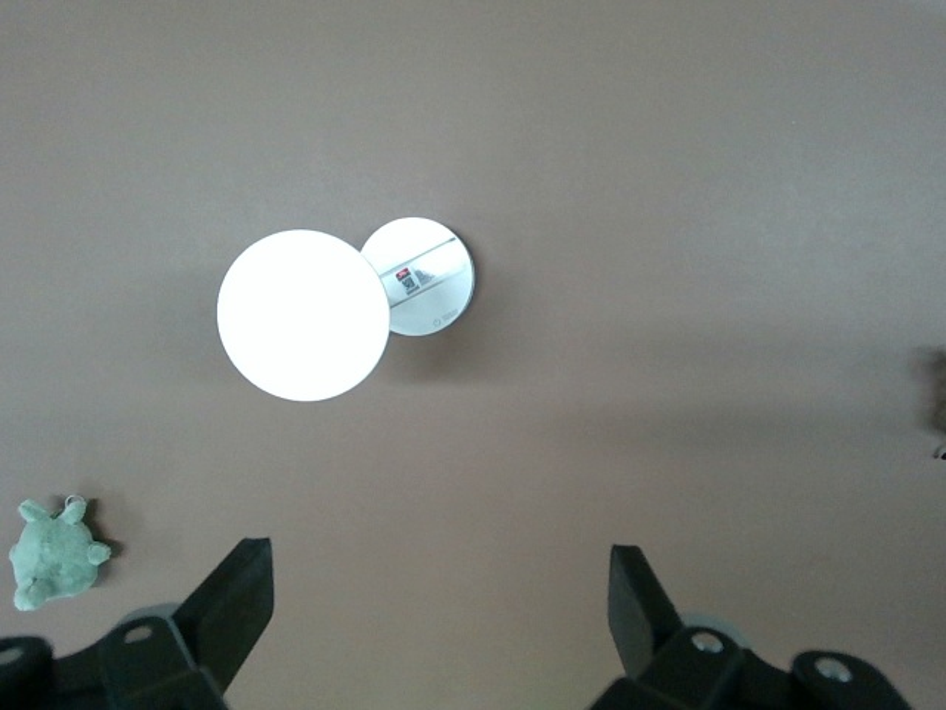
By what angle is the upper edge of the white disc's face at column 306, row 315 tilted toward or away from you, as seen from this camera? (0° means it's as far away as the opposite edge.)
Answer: Toward by 3 degrees.
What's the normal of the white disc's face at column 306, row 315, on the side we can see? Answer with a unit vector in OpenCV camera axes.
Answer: [0.08, 0.11, -0.99]
